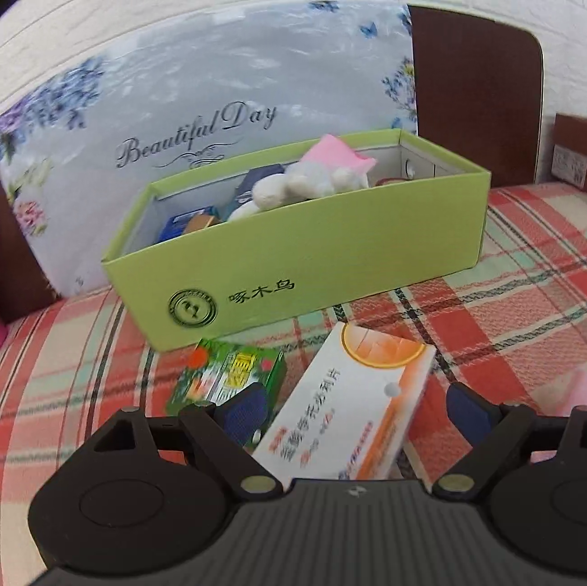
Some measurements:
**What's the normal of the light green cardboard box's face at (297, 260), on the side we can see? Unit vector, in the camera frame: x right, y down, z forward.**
[0.19, 0.62, -0.77]

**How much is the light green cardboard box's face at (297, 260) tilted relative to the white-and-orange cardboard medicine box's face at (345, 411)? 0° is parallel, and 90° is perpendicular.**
90°

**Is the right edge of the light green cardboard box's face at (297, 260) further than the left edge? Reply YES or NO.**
YES

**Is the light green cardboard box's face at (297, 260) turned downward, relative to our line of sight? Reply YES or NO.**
YES

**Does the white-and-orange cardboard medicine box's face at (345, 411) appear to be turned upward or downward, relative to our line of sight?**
up

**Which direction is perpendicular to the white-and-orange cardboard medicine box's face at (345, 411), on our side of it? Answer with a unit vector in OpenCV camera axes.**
[-0.19, -0.75, -0.64]

